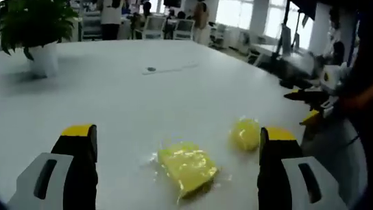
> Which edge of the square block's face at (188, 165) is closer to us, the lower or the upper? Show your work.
Normal (right, down, forward): [0.18, -0.79, -0.59]
Result: The lower edge.
